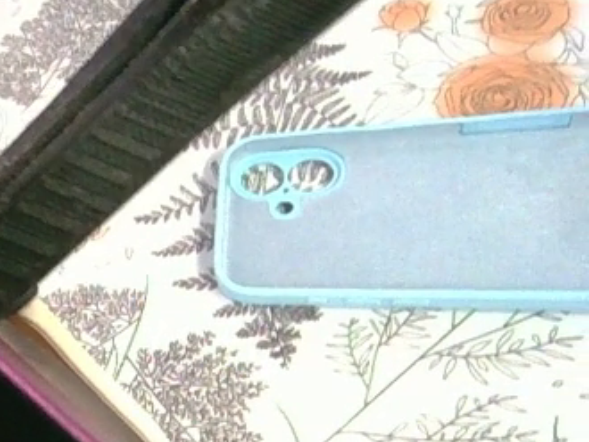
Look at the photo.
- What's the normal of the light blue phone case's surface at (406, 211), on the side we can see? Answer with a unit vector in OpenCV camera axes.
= (-0.06, -0.53, -0.85)
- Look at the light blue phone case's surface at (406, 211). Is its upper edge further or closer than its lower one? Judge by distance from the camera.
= Further
